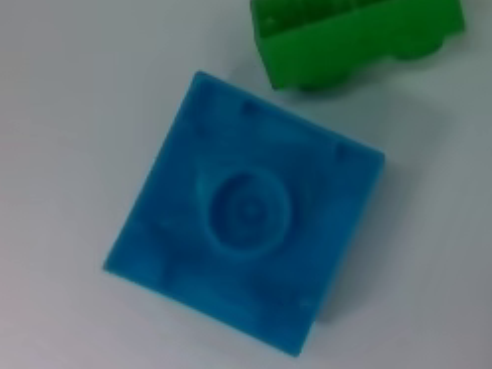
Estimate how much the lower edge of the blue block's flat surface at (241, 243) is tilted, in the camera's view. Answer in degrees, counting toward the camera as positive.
-5
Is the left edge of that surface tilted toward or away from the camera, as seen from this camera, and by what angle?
5 deg away from the camera
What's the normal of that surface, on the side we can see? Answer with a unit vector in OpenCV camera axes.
(-0.09, 0.04, -1.00)
